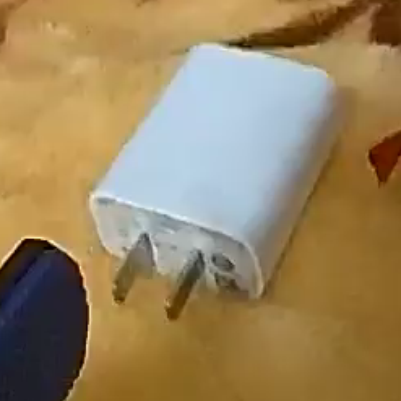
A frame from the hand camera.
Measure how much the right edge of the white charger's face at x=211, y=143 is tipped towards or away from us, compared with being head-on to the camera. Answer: 8° towards us
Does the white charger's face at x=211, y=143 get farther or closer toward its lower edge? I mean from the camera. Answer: closer
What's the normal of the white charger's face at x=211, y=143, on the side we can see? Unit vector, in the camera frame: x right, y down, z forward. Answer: (-0.12, -0.65, -0.75)
